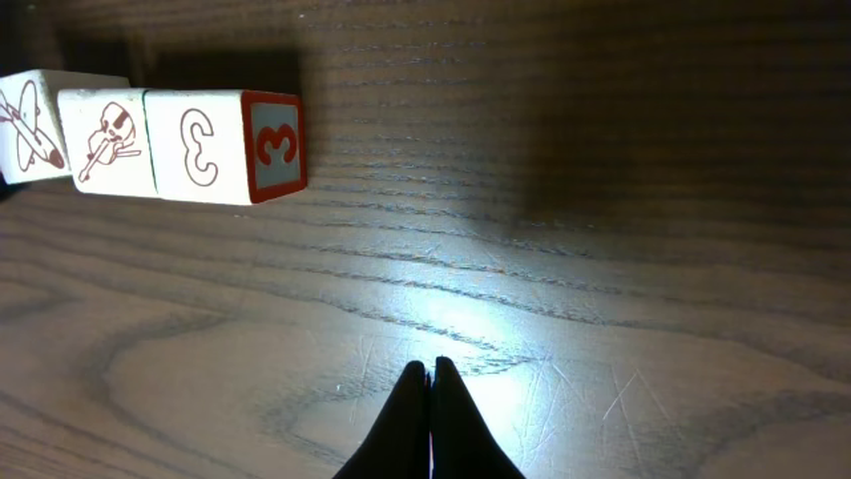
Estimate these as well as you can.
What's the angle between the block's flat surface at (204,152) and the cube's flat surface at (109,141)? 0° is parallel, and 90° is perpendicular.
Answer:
2°.
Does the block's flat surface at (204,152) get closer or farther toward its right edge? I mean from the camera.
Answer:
Closer.
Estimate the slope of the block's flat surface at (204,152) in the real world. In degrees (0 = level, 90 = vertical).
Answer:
2°.
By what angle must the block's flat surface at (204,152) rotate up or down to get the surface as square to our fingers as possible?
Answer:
Turn it down by 10°.
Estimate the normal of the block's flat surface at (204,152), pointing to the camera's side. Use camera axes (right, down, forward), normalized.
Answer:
[-0.23, 0.25, -0.94]
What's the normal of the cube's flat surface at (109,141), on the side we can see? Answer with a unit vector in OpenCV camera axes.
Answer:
[-0.24, 0.28, -0.93]
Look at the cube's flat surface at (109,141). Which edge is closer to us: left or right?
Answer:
Right.
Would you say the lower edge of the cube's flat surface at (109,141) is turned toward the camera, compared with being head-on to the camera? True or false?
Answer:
False.
